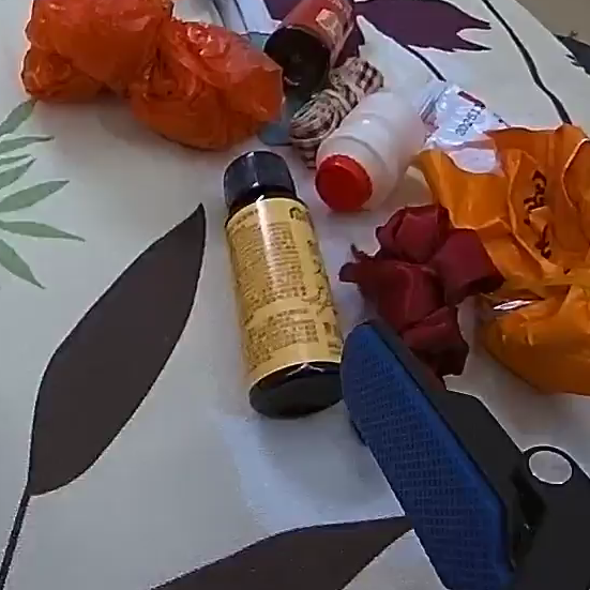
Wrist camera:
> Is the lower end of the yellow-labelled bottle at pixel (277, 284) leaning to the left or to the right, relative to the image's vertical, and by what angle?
11° right
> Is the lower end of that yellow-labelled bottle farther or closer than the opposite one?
closer
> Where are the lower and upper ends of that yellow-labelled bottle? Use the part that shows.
(301, 416) and (248, 152)
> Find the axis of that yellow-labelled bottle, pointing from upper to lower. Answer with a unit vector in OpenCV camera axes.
(0.19, 0.82, -0.54)
